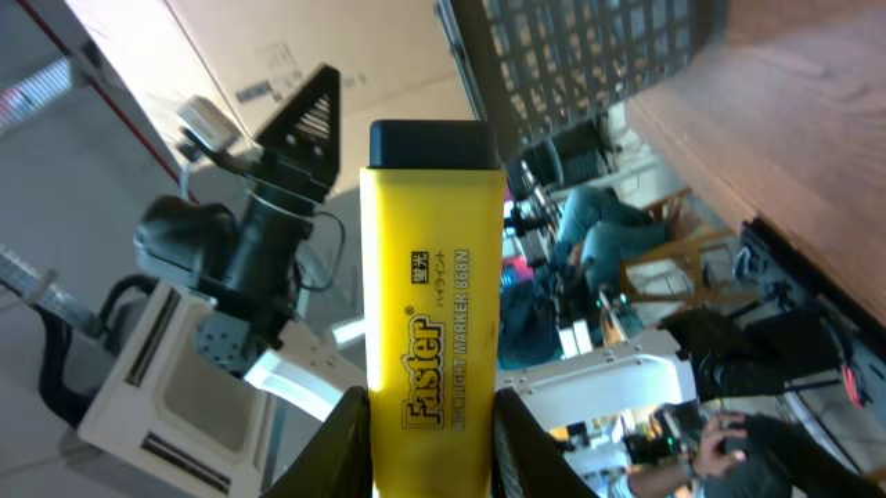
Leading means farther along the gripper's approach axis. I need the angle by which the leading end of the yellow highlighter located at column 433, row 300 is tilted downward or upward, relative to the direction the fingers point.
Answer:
Up by 75°
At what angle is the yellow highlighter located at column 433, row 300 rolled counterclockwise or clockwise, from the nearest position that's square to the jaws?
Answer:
CW by 1°
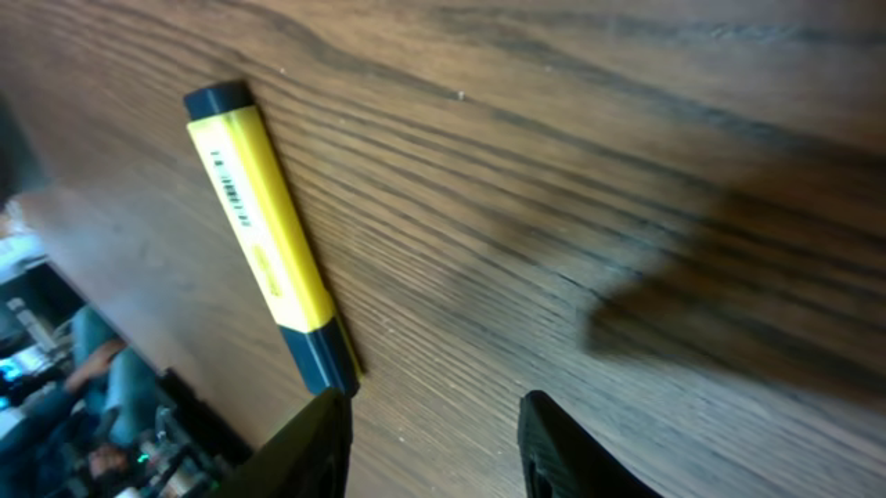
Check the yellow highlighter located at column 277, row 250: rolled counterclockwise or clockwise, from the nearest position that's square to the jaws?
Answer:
CCW
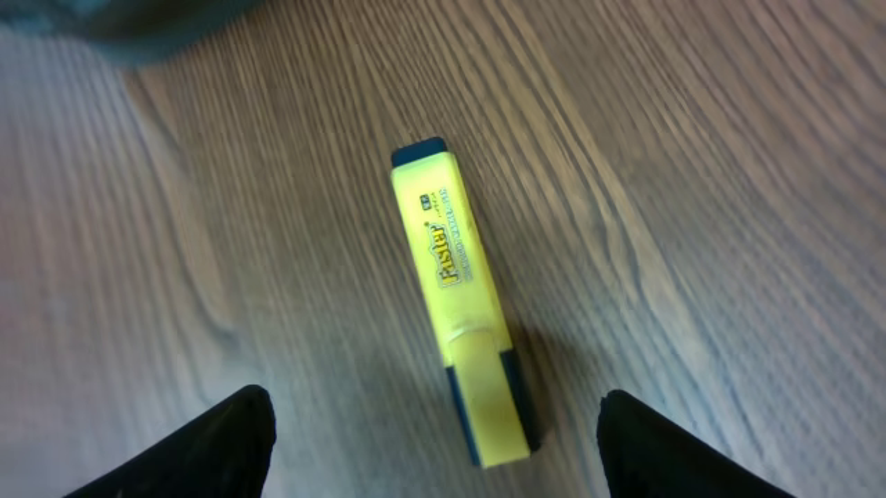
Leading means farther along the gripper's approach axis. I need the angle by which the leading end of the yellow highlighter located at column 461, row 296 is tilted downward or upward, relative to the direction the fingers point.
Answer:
Up by 49°
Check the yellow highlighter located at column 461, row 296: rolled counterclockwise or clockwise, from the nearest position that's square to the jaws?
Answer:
CCW
